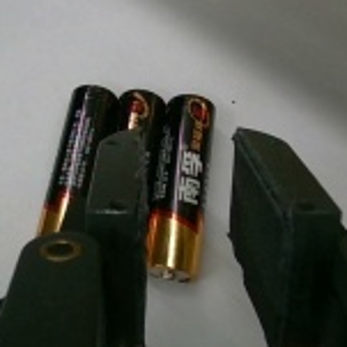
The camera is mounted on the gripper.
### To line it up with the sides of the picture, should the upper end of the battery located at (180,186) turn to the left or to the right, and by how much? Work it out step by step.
Ends: upper (192,94); lower (168,279)
Result: turn it left by 7°

